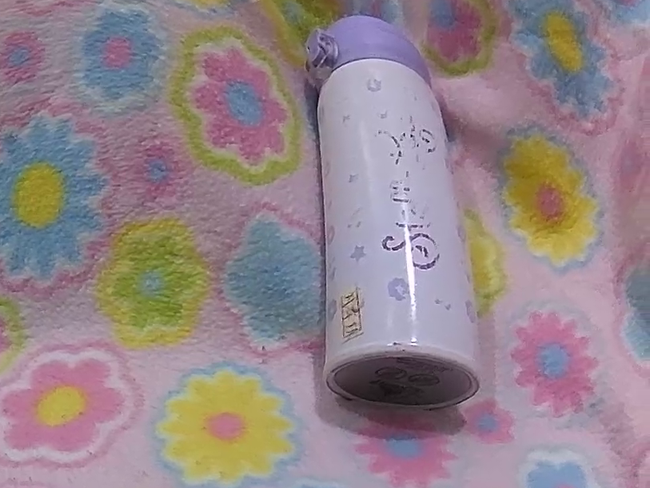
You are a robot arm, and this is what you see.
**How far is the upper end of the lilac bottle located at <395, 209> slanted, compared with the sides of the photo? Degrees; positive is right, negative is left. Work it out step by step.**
Ends: upper <351, 16>; lower <410, 407>
Result: -9

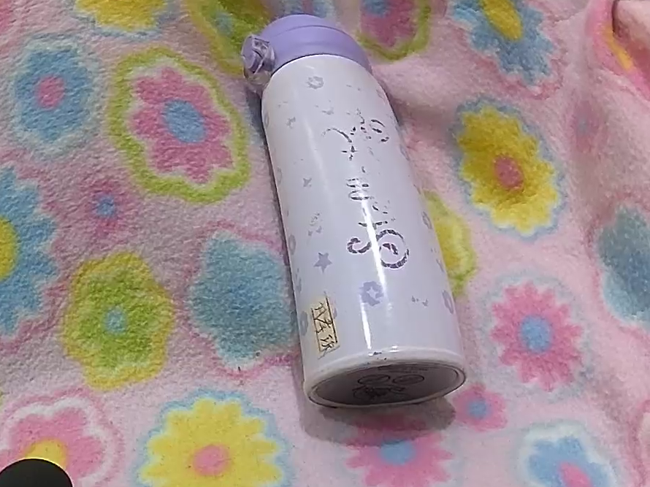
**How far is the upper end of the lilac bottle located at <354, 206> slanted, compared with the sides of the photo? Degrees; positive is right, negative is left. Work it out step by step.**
Ends: upper <292, 15>; lower <388, 405>
Result: -14

